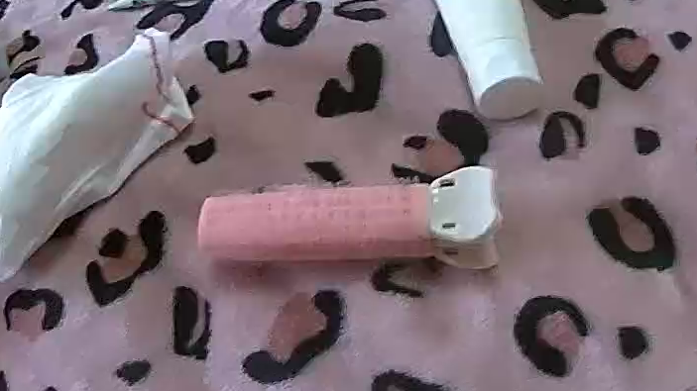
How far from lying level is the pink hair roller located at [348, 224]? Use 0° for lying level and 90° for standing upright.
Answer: 2°
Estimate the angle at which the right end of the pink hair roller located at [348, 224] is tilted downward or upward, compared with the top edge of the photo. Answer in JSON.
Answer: {"direction": "up", "degrees": 1}
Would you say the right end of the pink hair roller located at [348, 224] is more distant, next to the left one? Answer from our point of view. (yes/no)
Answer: no
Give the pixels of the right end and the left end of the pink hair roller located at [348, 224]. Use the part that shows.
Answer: [500, 222] and [197, 228]
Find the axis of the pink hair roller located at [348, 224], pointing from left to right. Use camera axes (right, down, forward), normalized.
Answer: (0.98, -0.02, -0.18)
